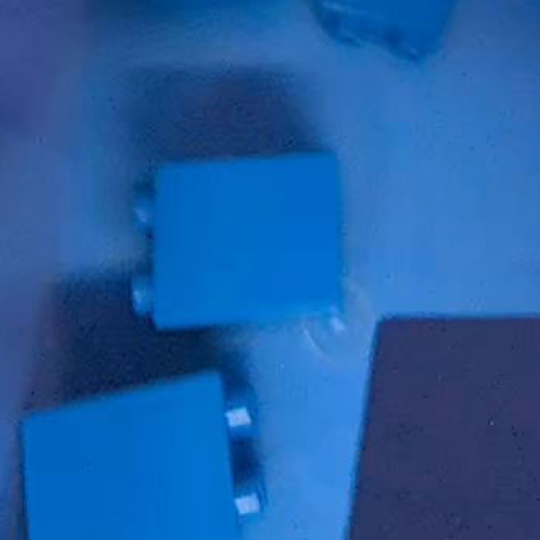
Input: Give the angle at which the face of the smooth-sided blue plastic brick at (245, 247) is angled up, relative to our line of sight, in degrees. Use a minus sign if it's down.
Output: 3
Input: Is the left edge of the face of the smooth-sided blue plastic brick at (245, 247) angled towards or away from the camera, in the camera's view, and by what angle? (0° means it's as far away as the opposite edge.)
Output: away by 5 deg
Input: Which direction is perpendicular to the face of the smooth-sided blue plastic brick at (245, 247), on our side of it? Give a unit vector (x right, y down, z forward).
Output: x=-0.06, y=-0.04, z=-1.00
